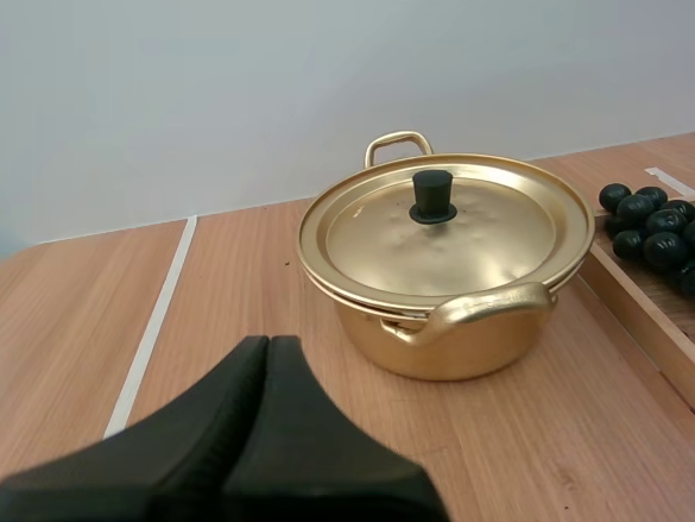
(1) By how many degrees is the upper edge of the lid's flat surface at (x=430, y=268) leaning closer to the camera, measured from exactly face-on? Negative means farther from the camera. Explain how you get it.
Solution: Normal (right, down, forward): x=-0.14, y=-0.79, z=-0.59
Result: -52
